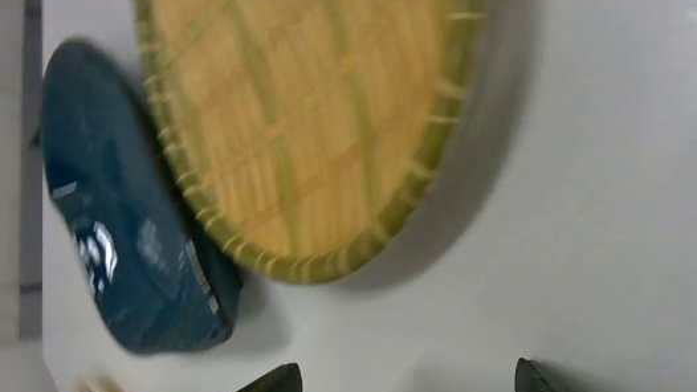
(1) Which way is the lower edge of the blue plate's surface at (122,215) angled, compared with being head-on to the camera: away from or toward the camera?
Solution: away
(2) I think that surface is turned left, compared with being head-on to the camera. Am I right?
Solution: yes
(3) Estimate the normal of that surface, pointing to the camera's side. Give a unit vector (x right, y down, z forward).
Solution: [-0.75, 0.10, -0.66]
